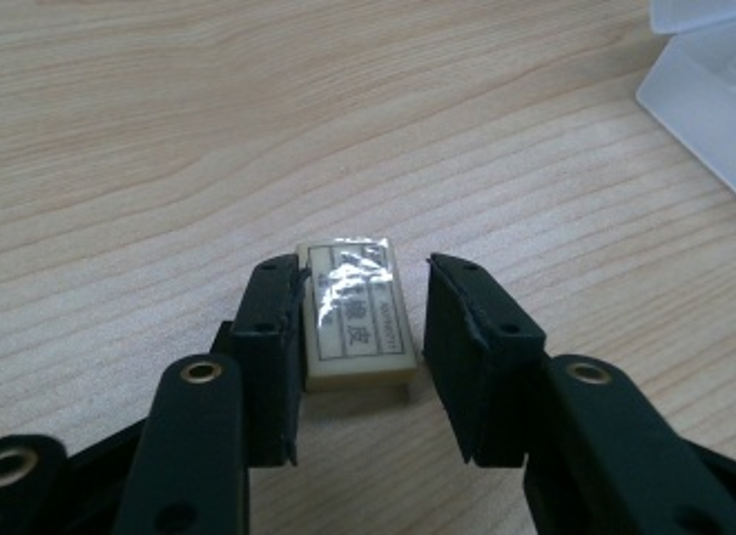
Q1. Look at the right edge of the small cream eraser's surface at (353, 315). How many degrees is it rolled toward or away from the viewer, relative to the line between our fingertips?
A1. 3° away from the viewer

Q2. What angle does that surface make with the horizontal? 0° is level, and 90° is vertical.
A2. 2°

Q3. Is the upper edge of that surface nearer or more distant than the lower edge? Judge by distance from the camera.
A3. more distant

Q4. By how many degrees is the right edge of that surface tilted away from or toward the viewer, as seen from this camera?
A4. 7° away from the viewer

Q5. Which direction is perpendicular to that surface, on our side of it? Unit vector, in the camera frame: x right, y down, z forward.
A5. x=0.14, y=-0.52, z=-0.84

